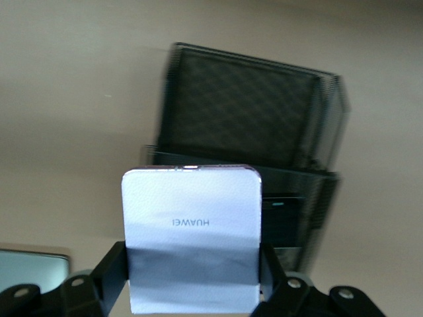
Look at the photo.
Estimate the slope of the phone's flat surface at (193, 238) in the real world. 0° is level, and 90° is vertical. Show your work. Normal (right, down, forward): [-0.04, 0.15, -0.99]
Up: [0.05, 0.30, -0.95]
Result: 10°.
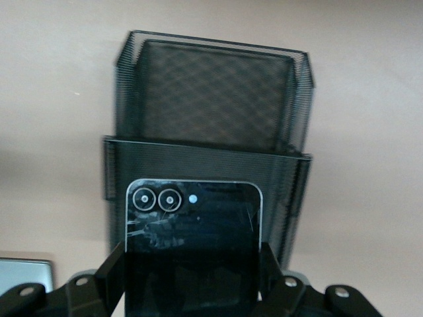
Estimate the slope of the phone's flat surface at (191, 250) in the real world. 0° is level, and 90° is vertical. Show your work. Normal (right, down, forward): [0.02, -0.03, -1.00]
Up: [0.02, 0.26, -0.96]
Result: 17°.
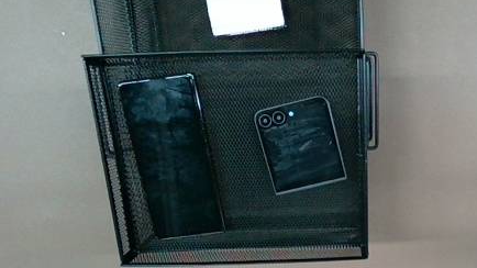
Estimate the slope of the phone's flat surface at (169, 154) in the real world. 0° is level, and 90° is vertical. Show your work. Normal (right, down, forward): [-0.20, 0.26, -0.95]
Up: [-0.22, 0.12, -0.97]
Result: 8°.
